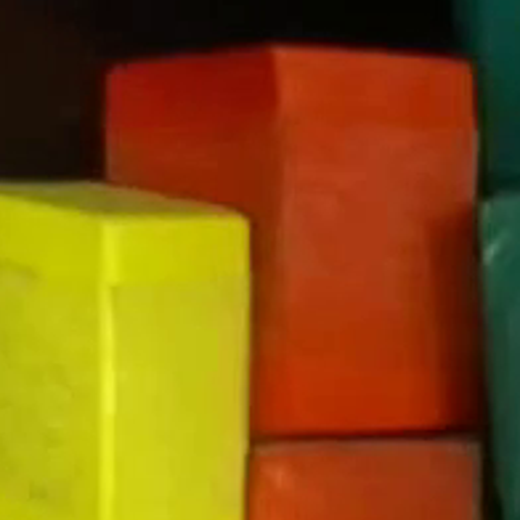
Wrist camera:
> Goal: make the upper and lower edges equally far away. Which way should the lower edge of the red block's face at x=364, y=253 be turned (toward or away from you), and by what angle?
Turn it 3° away from me
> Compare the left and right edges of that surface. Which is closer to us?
Left
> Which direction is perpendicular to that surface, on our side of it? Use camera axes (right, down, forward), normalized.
(0.36, -0.04, -0.93)
